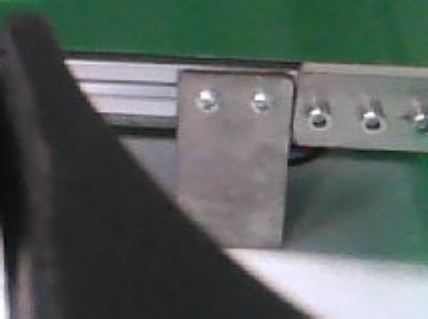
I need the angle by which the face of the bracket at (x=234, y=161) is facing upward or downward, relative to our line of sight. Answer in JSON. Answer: {"direction": "down", "degrees": 44}
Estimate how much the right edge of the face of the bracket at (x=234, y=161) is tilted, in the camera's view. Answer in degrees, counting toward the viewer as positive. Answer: 4
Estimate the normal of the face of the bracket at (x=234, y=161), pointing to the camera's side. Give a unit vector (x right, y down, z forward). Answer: (-0.06, 0.69, -0.72)
